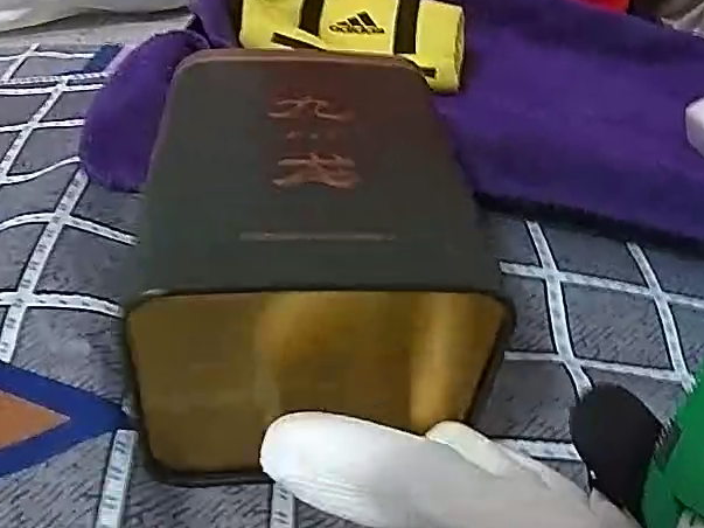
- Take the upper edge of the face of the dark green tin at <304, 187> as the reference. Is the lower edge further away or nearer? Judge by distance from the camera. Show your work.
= Normal (right, down, forward): x=0.11, y=-0.77, z=-0.63
Result: Nearer.
